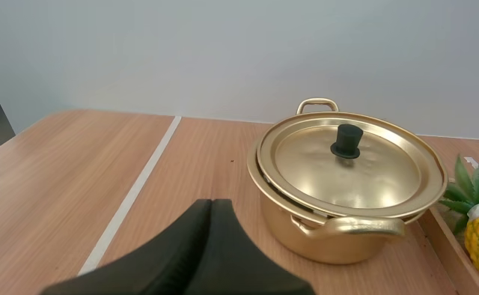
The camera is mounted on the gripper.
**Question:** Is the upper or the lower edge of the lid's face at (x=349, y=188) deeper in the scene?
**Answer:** the upper edge

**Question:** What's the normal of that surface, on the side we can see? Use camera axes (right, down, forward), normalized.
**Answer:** x=0.00, y=-0.85, z=-0.53

